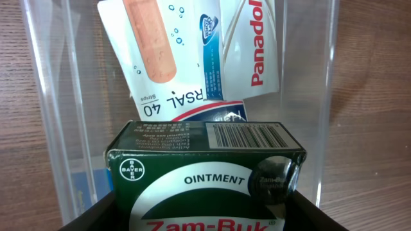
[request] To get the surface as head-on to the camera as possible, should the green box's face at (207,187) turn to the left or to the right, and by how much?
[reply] Turn it left by 4°
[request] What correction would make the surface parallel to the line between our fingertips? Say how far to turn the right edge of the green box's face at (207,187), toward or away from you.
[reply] Turn it toward me by 3°
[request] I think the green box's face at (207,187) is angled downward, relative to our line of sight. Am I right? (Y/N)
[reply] Y
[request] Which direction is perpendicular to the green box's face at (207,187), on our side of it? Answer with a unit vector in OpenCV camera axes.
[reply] (0.05, 0.34, -0.94)
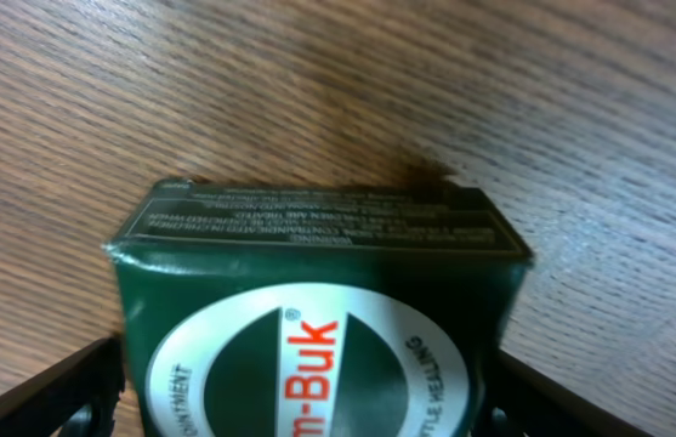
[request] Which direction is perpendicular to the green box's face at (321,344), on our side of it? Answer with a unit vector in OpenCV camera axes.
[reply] (0.07, 0.42, -0.91)
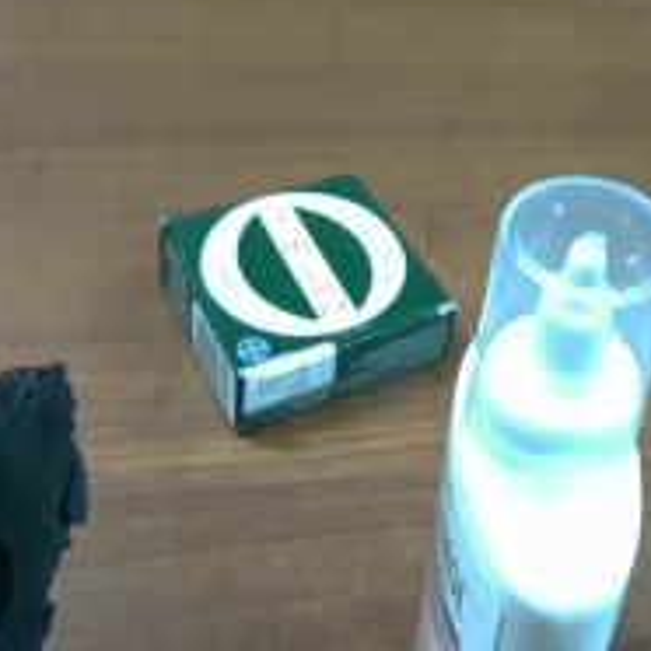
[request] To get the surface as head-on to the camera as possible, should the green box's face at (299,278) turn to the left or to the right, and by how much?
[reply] Turn it left by 5°
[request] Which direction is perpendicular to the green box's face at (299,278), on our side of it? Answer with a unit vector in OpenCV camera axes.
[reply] (0.07, -0.70, -0.71)
